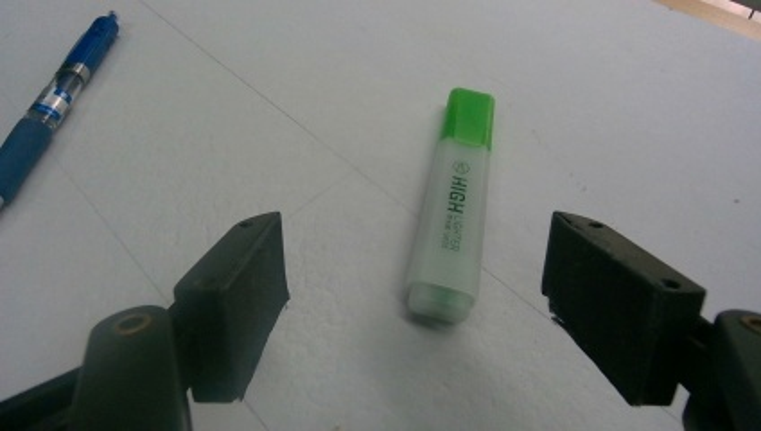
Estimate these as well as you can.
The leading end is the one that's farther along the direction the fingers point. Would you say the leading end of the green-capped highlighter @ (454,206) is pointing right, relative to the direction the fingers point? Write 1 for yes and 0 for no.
1
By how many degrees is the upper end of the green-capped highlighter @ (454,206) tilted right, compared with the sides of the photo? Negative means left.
9
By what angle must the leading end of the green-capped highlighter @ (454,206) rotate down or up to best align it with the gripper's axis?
turn it 36° down
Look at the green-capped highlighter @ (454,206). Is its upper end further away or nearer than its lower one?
further away
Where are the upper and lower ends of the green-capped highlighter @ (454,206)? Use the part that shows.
(473,89) and (436,320)
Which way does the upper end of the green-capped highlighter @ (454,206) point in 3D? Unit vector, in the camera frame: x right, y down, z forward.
x=0.23, y=-0.78, z=0.58
